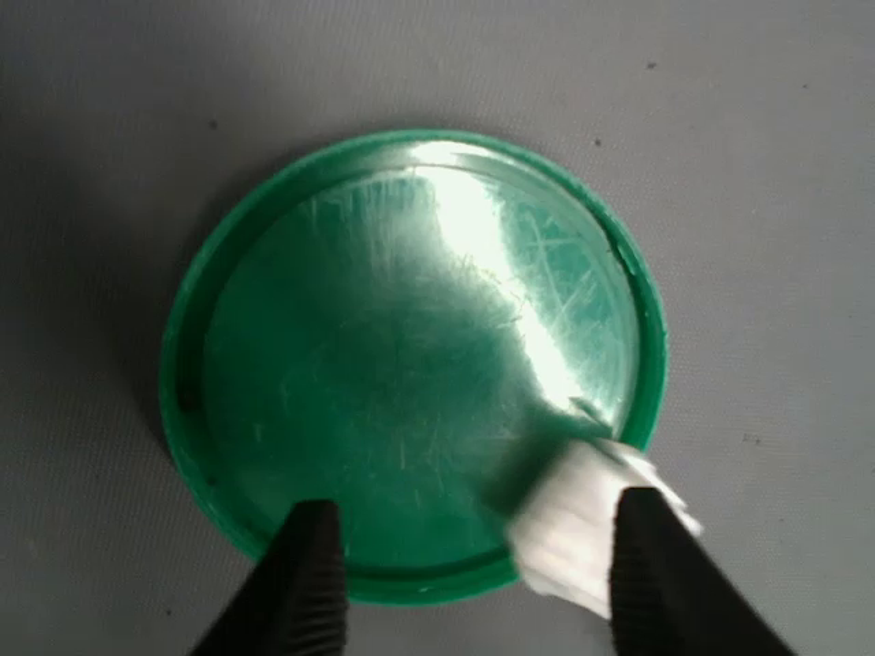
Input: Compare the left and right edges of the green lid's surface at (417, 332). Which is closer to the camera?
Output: The left edge
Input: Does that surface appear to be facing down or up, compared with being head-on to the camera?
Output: Down
